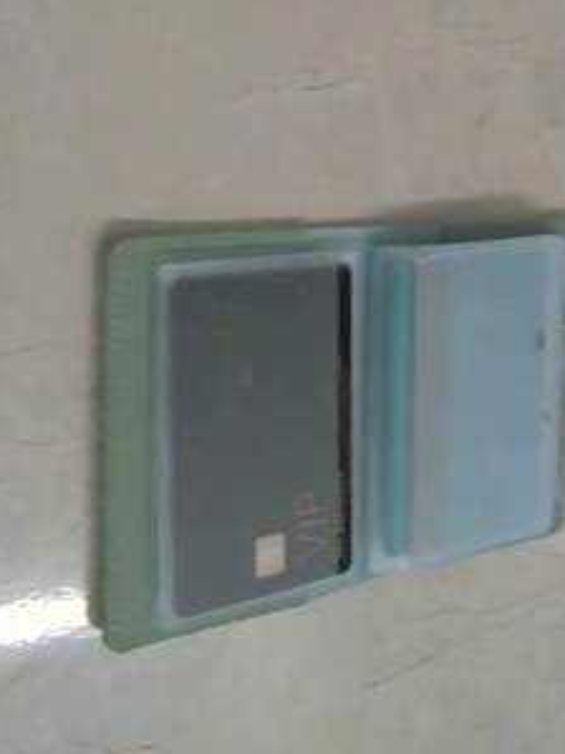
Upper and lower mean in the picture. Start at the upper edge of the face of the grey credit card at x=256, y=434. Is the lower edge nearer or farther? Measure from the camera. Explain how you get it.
Normal (right, down, forward): [0.47, 0.21, -0.86]
Result: Farther
